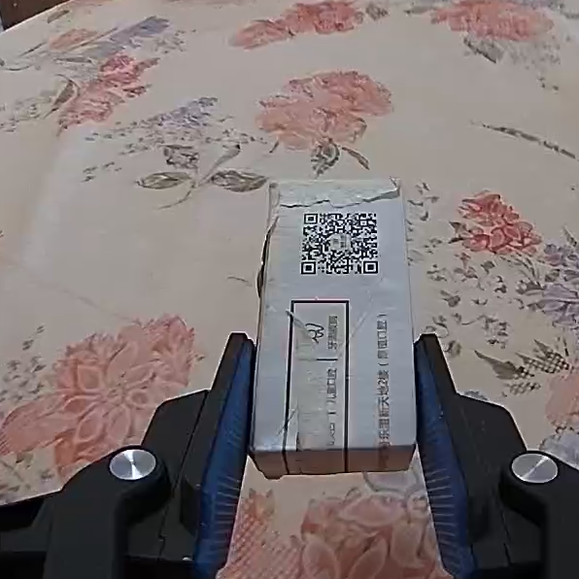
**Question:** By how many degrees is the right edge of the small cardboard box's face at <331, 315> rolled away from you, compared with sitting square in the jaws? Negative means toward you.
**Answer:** -4

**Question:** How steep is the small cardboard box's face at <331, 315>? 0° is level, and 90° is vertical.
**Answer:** 17 deg

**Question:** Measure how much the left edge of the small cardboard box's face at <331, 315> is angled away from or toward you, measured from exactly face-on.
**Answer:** 4 deg away

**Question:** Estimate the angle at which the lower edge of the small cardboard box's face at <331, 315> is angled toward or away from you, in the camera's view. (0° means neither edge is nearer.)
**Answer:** 29 deg toward

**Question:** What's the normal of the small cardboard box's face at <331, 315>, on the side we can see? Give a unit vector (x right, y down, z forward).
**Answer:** x=-0.12, y=-0.52, z=-0.85

